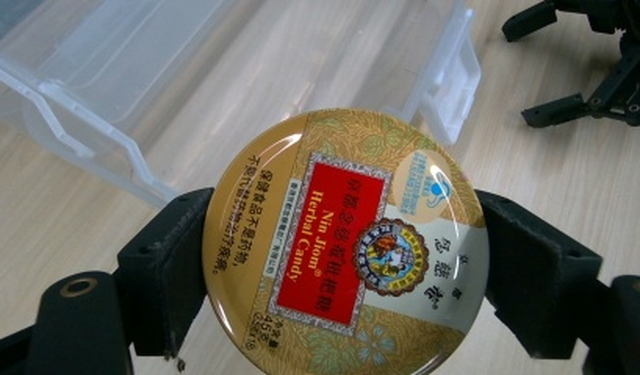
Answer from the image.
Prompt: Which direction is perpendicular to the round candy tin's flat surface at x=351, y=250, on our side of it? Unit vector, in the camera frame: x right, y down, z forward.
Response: [0.00, -0.10, -0.99]

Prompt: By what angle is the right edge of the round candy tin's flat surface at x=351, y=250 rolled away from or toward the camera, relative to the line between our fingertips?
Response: toward by 2°

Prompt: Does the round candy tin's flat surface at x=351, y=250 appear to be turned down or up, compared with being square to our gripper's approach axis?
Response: up

